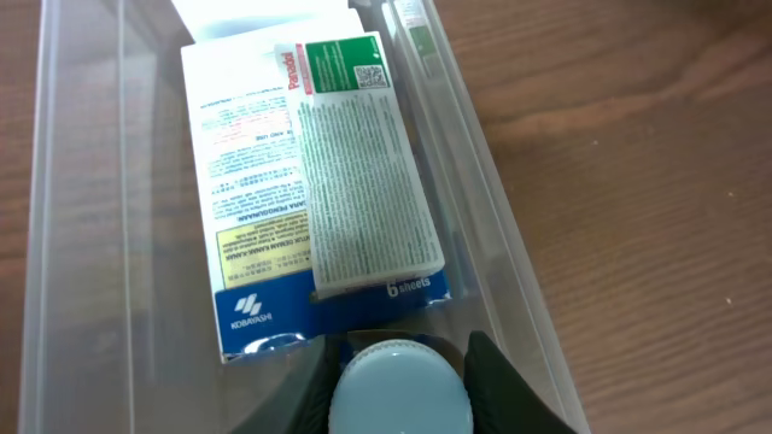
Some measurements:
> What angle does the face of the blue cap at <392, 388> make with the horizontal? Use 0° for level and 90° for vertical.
7°
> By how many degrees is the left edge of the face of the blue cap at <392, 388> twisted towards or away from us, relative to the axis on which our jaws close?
Towards by 2°
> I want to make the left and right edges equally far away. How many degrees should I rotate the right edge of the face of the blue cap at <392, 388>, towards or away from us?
Turn it towards us by 2°
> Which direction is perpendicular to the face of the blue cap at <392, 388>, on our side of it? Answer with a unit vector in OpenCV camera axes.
x=0.03, y=-0.44, z=-0.90
